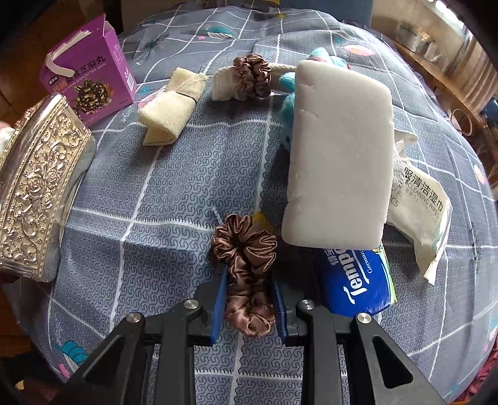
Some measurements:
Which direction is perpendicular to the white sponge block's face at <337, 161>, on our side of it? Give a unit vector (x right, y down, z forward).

[-0.07, 0.14, -0.99]

